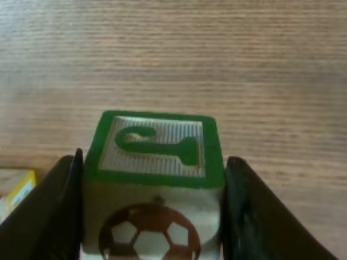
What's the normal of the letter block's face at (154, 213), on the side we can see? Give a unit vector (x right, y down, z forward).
[-0.02, 0.44, -0.90]

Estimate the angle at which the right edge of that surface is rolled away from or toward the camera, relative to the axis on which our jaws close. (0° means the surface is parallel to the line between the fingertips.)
3 deg toward

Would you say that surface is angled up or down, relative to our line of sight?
Down

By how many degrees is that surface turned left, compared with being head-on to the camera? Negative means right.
4

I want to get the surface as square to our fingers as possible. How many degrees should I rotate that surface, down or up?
Turn it 13 deg down

